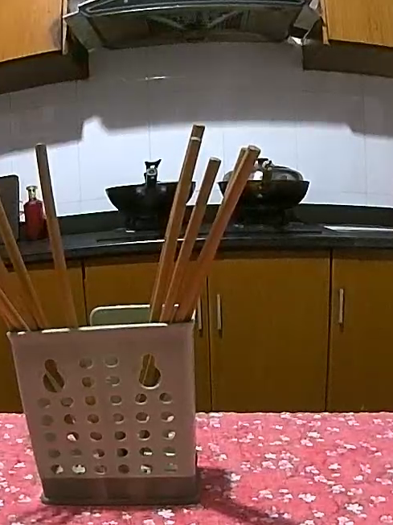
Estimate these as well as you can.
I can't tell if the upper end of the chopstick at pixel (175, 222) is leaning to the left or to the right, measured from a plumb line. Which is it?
to the right
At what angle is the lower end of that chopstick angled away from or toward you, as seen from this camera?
12 degrees away from me
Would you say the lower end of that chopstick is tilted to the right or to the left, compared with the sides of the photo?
to the left
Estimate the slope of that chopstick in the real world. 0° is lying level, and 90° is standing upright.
72 degrees
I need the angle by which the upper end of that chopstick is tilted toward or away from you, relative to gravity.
11 degrees toward me
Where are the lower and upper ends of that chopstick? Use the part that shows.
(153, 321) and (199, 124)
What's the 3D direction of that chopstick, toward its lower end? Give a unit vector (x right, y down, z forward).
[-0.23, 0.94, 0.27]
